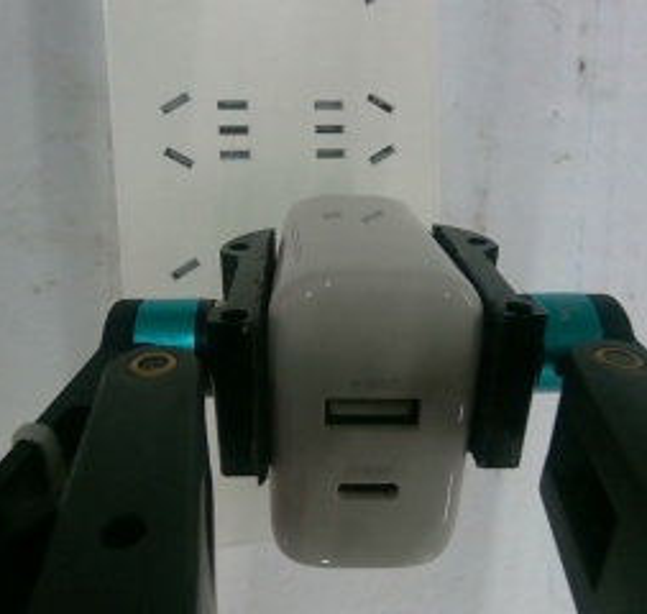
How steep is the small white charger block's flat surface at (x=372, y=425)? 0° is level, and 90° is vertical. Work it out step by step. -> Normal (right, down, forward): x=0.03, y=0.32, z=-0.95
Up: x=0.20, y=0.07, z=-0.98
Result: 17°.
